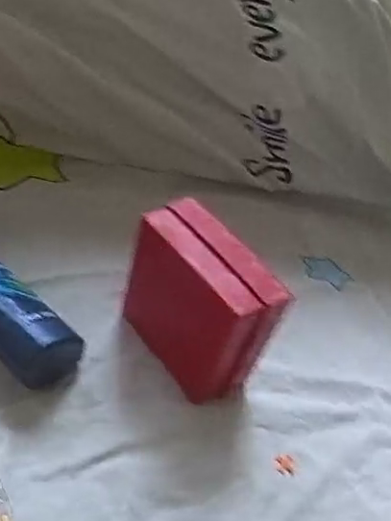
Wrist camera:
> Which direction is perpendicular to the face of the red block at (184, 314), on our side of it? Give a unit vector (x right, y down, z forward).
[-0.74, 0.27, -0.62]
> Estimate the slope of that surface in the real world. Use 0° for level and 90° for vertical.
89 degrees
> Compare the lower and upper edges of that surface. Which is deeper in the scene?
lower
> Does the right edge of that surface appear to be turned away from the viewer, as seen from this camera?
no
